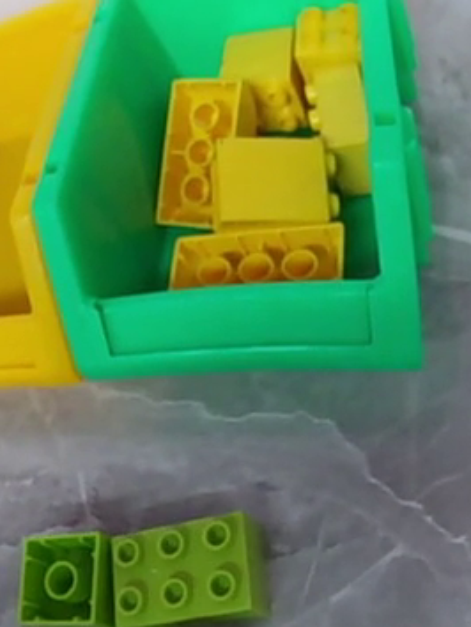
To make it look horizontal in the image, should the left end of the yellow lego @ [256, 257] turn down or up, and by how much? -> turn it up by 5°
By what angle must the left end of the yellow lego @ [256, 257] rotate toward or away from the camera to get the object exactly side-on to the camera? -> turn it toward the camera by 16°
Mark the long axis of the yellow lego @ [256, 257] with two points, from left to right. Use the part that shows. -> [167, 266] and [345, 251]
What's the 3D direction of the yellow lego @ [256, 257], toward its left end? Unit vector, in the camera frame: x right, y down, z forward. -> [-0.95, 0.07, 0.30]
